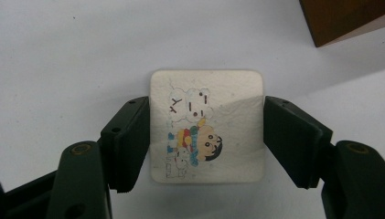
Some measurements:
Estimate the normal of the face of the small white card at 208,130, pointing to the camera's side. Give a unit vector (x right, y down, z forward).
x=0.01, y=-0.01, z=-1.00

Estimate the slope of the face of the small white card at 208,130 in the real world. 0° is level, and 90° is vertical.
0°

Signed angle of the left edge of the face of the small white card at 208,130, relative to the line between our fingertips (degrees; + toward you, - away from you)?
1

